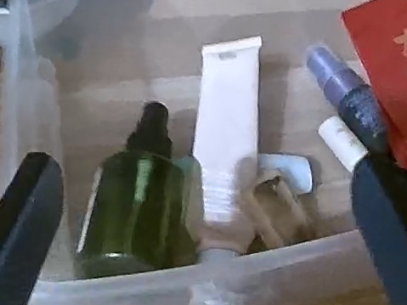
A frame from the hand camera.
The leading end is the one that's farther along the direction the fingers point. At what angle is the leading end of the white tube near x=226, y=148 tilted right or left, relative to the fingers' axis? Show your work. Ends: upper x=230, y=35; lower x=221, y=261
Axis, lower to upper (right, down, forward): x=0.06, y=-0.88, z=0.48
Fingers: x=0.00, y=-0.49, z=0.87
Result: 4 degrees right
